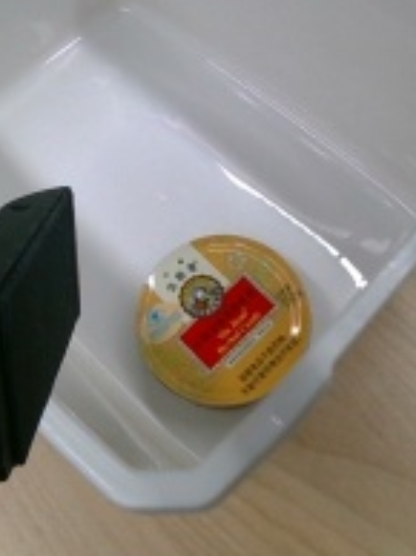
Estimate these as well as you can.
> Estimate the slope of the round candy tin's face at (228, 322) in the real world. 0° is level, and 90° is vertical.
1°
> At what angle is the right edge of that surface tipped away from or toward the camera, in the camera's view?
toward by 4°
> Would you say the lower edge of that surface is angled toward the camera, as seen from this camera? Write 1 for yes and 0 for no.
1
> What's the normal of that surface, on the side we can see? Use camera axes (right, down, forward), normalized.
x=-0.09, y=-0.30, z=-0.95
